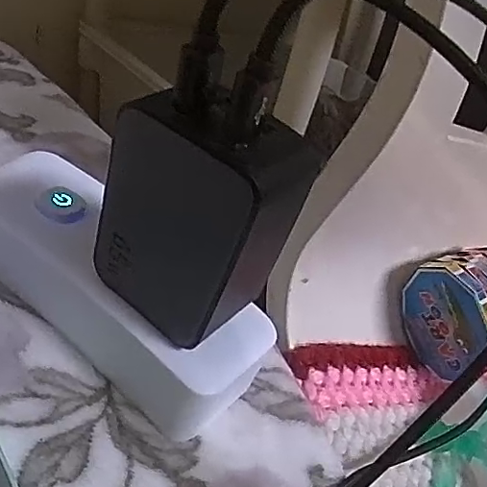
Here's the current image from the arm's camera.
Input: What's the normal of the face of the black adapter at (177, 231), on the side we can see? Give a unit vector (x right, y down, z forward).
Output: [-0.50, 0.40, -0.77]
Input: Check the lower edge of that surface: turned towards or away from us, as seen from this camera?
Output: away
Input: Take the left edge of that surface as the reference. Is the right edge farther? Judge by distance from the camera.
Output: nope
